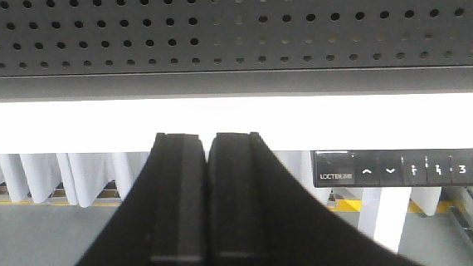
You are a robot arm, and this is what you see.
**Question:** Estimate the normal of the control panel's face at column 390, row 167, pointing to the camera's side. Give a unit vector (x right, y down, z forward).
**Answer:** x=-0.01, y=0.19, z=-0.98

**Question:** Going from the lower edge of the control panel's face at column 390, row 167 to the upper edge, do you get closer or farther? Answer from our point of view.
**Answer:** closer

